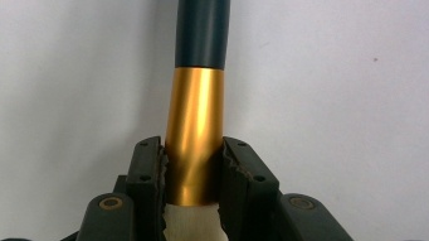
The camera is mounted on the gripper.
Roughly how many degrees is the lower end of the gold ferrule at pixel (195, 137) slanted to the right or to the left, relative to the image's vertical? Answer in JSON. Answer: {"direction": "left", "degrees": 3}
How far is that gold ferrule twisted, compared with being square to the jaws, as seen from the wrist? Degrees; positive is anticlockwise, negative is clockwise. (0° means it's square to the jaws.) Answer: -2
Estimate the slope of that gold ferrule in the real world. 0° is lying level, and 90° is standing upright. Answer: 10 deg.
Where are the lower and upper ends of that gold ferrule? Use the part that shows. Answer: (191, 206) and (198, 67)
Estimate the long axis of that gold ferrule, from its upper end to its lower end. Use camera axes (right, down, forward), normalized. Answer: (-0.04, 1.00, -0.05)
